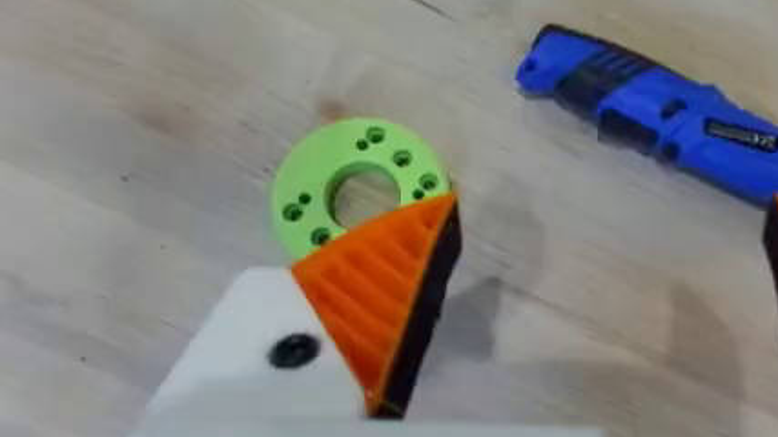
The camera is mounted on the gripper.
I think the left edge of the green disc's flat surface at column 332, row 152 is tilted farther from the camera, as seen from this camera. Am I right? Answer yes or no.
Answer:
Yes.
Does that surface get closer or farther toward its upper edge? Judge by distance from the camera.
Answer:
Farther.
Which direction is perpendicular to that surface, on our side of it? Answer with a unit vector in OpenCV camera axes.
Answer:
(-0.08, -0.21, -0.98)
